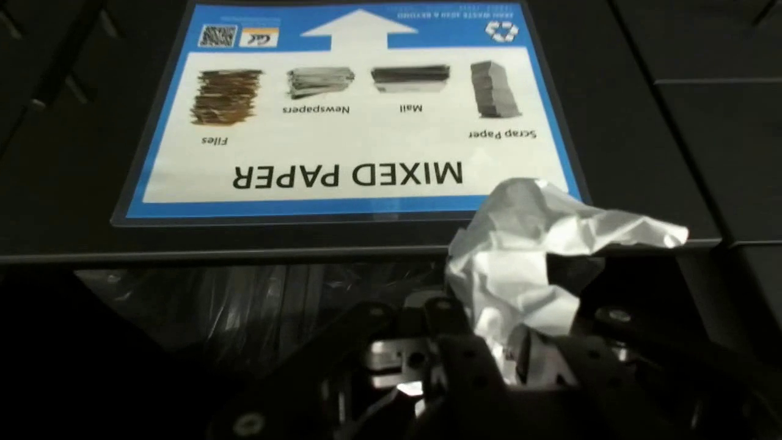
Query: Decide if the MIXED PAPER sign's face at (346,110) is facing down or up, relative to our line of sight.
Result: Up.
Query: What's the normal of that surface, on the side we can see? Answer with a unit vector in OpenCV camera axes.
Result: (0.01, -0.54, -0.84)
